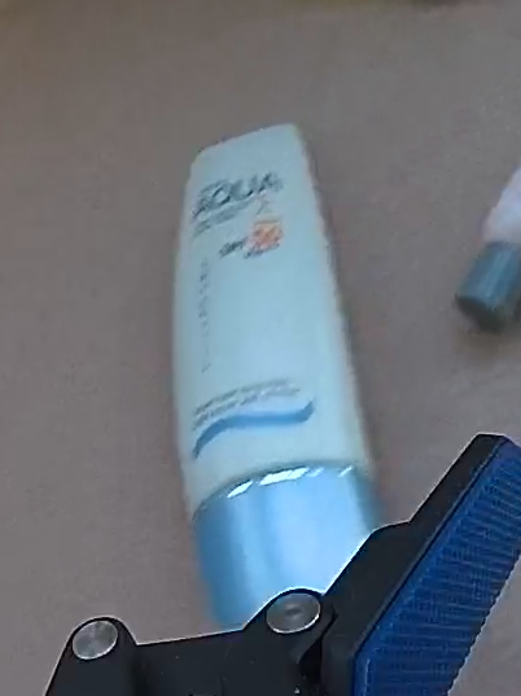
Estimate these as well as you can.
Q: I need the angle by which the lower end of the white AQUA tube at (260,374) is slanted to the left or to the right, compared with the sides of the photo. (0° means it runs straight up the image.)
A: 5° to the right
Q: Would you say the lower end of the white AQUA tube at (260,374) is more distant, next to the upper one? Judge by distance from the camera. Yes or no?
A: No
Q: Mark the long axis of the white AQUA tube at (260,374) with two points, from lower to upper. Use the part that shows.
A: (301,621) and (255,124)
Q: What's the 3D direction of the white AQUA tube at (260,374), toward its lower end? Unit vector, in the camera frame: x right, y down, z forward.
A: [0.05, 0.81, -0.58]
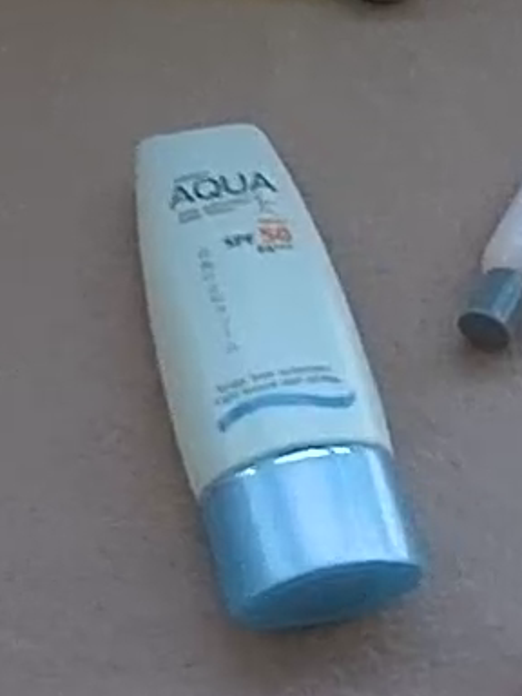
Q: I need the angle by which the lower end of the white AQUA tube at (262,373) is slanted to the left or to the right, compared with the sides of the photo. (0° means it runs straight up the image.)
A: 14° to the right
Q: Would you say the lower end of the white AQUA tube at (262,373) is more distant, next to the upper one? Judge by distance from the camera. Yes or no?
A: No
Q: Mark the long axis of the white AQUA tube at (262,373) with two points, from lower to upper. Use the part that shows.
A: (322,622) and (202,124)
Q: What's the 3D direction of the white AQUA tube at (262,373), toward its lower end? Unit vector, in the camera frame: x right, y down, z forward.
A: [0.19, 0.79, -0.58]
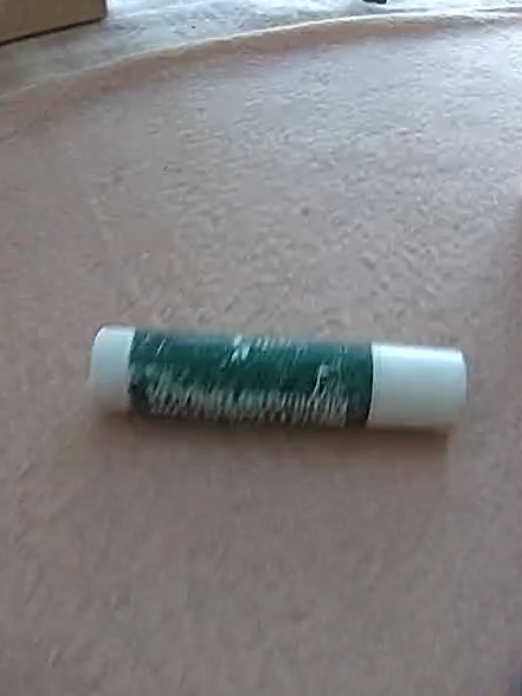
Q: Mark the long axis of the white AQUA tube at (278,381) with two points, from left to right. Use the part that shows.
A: (89,367) and (466,397)
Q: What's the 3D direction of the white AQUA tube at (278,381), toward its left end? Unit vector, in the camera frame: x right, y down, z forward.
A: [-1.00, -0.08, 0.02]
